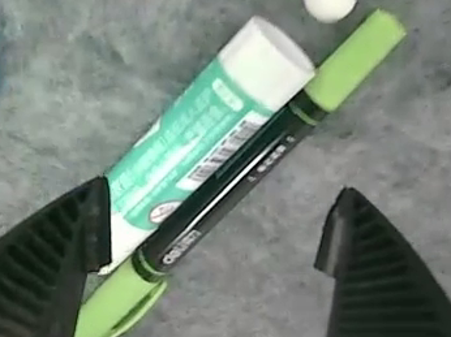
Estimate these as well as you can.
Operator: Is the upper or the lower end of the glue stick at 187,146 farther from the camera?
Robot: The lower end
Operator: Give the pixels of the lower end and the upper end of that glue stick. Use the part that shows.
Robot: 89,261 and 285,33
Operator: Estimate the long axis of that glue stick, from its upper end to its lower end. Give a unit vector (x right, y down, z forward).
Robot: (-0.62, 0.68, 0.40)
